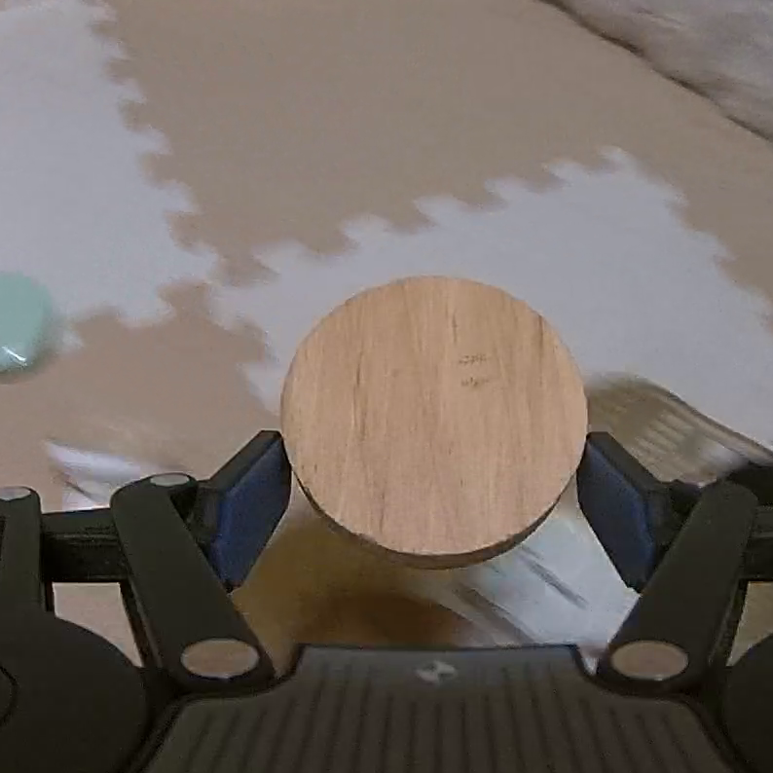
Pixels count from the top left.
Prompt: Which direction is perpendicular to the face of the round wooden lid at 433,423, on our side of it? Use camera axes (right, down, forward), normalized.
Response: [-0.07, -0.42, -0.91]

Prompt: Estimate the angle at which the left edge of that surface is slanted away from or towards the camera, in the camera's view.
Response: away by 1°

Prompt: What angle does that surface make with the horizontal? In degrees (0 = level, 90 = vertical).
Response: 14°

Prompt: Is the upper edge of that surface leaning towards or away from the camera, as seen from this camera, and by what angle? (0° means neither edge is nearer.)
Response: away by 22°

